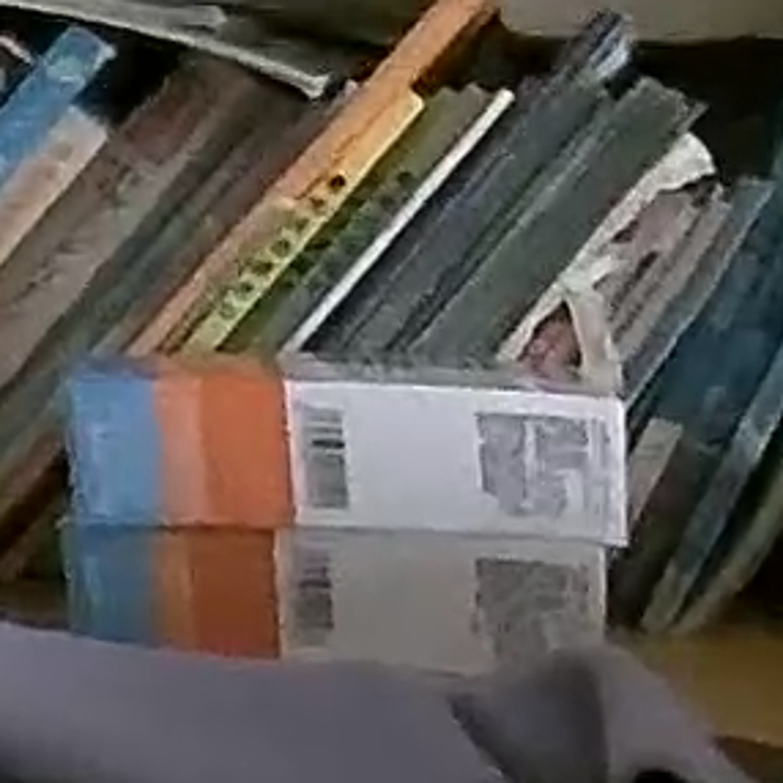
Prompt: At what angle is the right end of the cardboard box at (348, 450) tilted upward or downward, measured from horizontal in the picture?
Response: 3 degrees down.

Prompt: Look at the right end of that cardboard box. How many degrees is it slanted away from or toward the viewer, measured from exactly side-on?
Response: 1 degree away.

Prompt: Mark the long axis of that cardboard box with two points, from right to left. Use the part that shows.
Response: (627, 472) and (66, 444)

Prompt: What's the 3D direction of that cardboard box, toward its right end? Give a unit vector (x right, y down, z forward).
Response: x=1.00, y=-0.01, z=0.04

